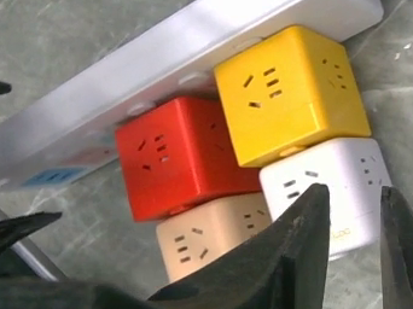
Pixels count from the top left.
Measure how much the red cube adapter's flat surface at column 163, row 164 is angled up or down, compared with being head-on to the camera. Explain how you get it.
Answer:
Normal (right, down, forward): [-0.65, 0.00, -0.76]
Result: down by 1°
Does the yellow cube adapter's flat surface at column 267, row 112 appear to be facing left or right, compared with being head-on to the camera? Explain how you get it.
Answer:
Normal (right, down, forward): [-0.64, 0.00, -0.77]
Result: left
